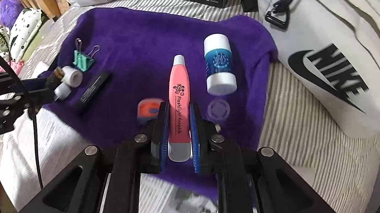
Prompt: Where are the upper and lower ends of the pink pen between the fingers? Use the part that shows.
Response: 178,55 and 180,161

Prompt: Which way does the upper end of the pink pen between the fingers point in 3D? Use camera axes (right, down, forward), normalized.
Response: x=-0.03, y=-0.98, z=0.20

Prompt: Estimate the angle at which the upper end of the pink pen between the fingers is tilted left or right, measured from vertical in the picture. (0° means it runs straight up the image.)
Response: Left by 1 degree.

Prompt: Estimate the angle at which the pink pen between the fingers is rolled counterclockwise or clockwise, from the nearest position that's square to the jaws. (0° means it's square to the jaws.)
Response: Counterclockwise by 1 degree.

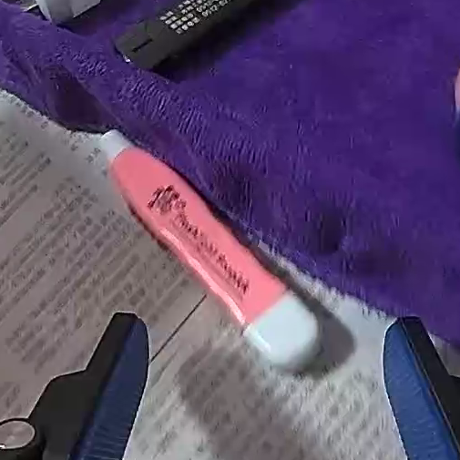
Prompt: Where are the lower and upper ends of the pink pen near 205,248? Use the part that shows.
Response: 311,359 and 103,135

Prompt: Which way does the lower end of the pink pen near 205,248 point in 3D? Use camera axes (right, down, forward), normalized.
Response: x=0.64, y=0.65, z=-0.42

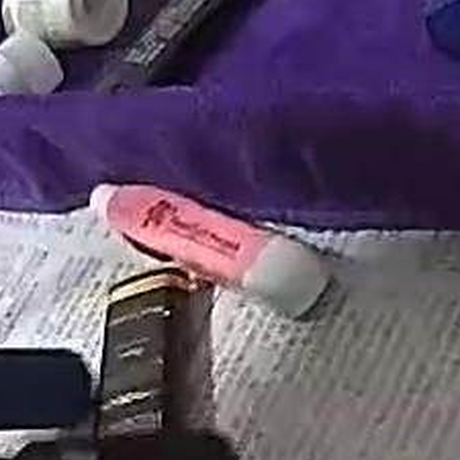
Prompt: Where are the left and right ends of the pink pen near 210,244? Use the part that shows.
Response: 93,194 and 328,294

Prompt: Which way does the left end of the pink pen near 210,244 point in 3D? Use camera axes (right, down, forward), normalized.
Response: x=-0.63, y=-0.25, z=0.73

